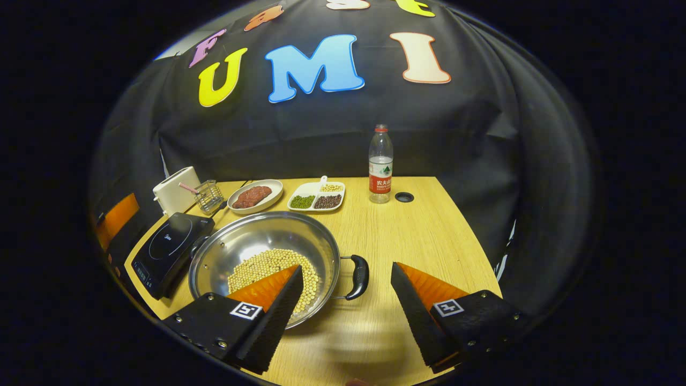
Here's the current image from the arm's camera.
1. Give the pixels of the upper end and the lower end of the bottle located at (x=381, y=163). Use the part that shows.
(x=380, y=124) and (x=380, y=203)
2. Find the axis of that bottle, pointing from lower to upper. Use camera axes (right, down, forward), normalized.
(-0.05, -0.94, -0.34)
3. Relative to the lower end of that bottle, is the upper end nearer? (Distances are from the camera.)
Yep.
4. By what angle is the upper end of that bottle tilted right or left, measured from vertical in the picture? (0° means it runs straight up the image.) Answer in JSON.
{"direction": "none", "degrees": 0}
